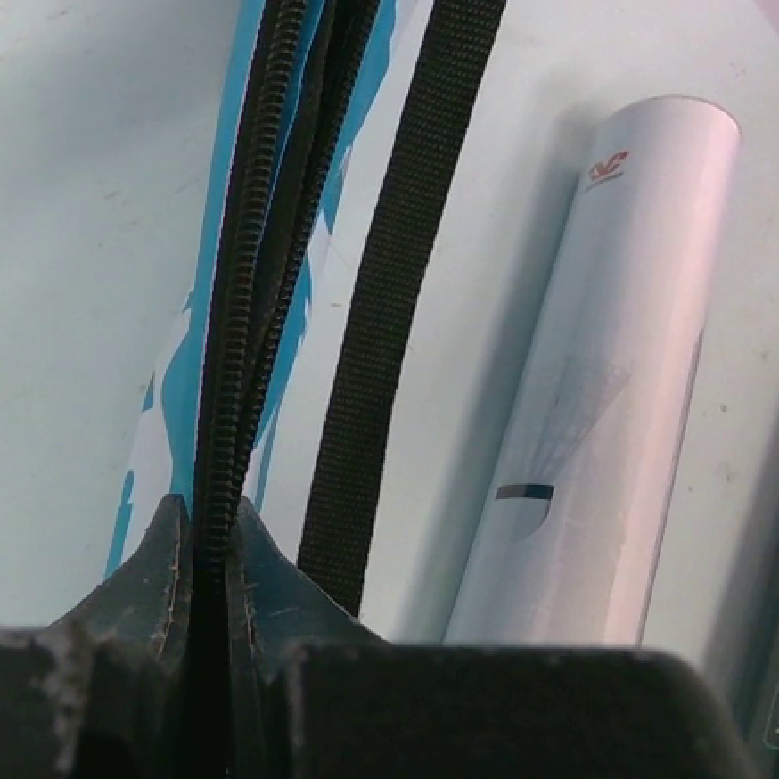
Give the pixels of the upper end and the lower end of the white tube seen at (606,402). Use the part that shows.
(676,99) and (542,675)
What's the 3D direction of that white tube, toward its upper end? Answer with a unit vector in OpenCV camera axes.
(0.28, -0.87, 0.41)
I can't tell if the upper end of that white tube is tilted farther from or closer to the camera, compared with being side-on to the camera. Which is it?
farther
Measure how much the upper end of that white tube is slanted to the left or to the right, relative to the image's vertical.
right by 13°
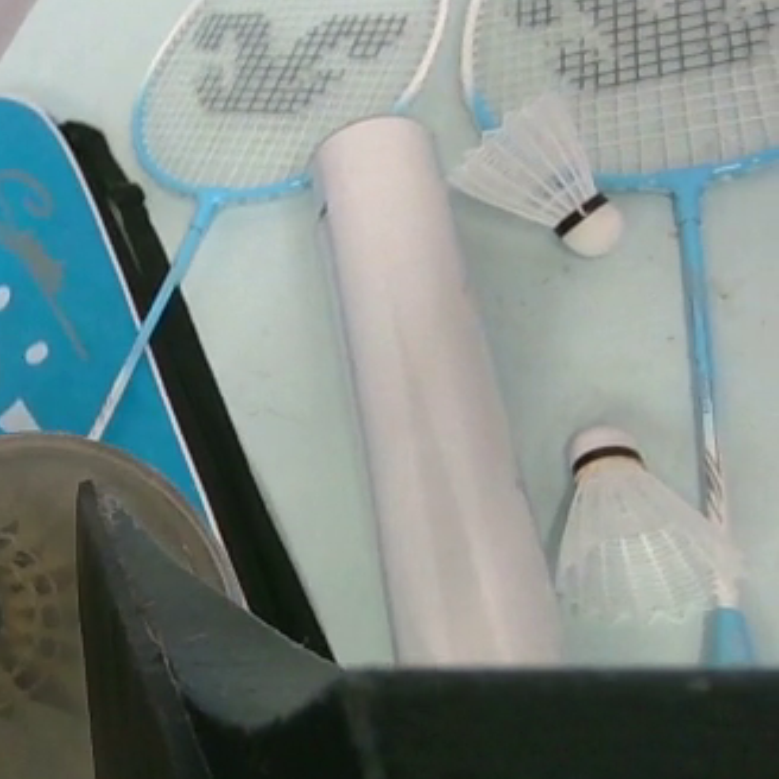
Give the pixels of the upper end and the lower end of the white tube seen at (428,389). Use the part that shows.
(374,118) and (480,669)
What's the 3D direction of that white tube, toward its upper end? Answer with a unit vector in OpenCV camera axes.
(-0.15, -0.89, 0.43)
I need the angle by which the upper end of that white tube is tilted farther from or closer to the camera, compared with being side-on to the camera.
farther by 27°
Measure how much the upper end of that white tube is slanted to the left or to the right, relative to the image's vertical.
left by 11°
